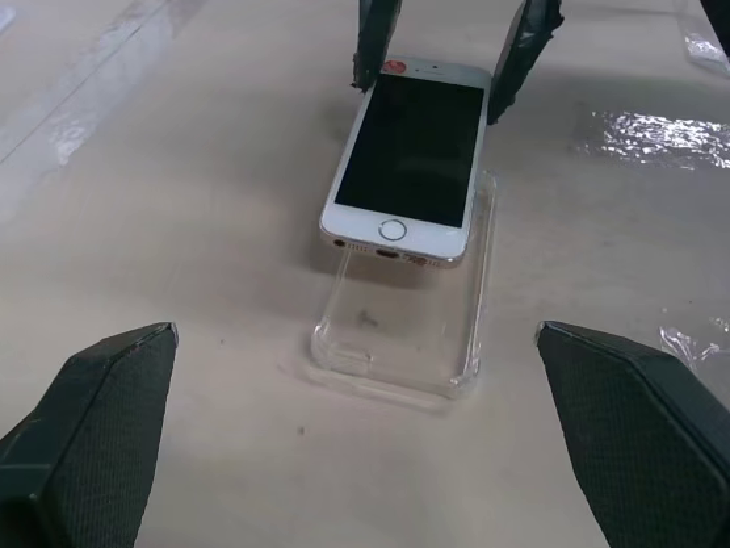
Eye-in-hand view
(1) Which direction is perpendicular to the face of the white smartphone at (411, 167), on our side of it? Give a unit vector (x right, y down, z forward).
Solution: (0.07, -0.60, -0.79)
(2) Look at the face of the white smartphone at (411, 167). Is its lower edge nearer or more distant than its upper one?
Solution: Nearer.
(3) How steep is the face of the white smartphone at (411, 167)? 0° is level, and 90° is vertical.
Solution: 4°.
